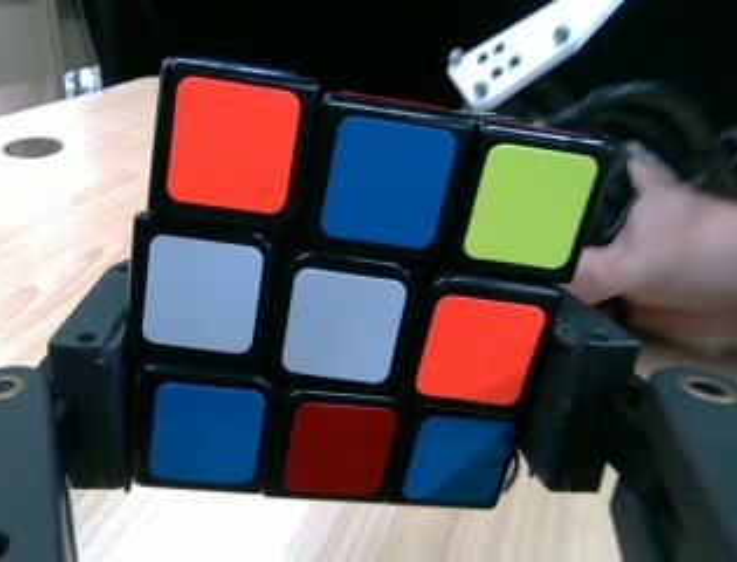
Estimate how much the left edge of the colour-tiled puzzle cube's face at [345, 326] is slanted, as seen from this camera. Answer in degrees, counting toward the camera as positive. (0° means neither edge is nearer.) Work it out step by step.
Normal (right, down, forward): [0.20, 0.24, -0.95]
Result: 9
